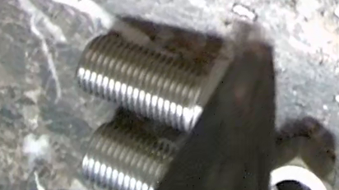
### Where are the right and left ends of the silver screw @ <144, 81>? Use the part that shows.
<203, 109> and <83, 53>

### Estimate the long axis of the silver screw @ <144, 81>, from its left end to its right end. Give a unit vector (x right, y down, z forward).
x=0.87, y=0.40, z=-0.30

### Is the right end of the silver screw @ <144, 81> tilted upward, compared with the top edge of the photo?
nope

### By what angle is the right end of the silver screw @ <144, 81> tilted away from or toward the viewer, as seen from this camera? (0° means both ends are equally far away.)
20 degrees toward

